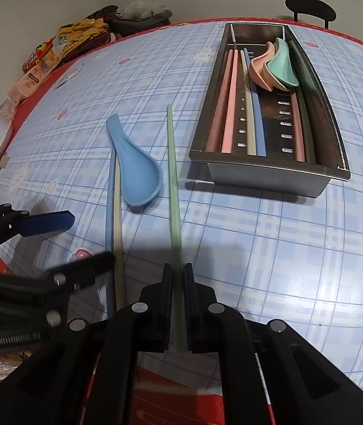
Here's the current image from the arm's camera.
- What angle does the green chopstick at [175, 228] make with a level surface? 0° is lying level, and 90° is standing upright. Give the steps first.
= Ends: lower [180, 351]; upper [170, 104]
Axis, upper to lower (right, down, forward): [0.05, 0.92, -0.39]
Up: [-0.28, -0.36, -0.89]
Result: 0°
